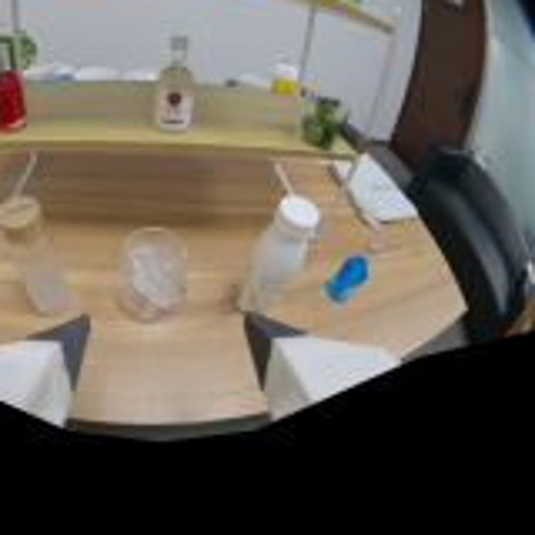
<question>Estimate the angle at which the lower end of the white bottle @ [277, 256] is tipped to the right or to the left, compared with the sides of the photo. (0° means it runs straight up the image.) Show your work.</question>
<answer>Ends: lower [248, 312]; upper [303, 199]
Result: 26° left</answer>
